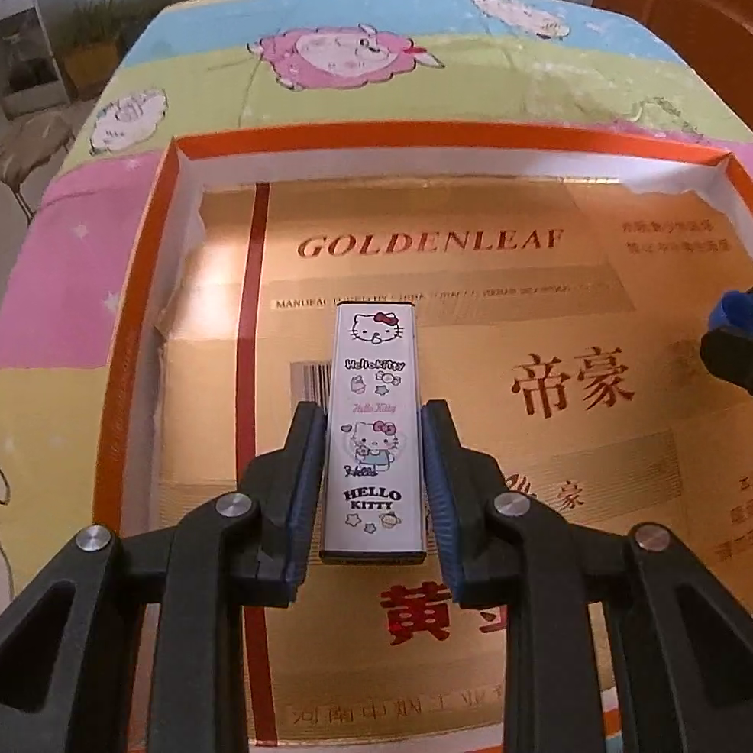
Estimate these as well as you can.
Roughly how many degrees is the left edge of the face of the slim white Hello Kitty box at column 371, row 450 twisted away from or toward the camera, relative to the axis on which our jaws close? 1 degree away from the camera
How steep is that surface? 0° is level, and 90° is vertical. 9 degrees
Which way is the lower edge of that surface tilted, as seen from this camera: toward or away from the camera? toward the camera
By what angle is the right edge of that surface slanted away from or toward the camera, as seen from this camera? 1 degree toward the camera
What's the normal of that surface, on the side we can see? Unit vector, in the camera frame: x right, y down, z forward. x=0.00, y=-0.56, z=-0.83
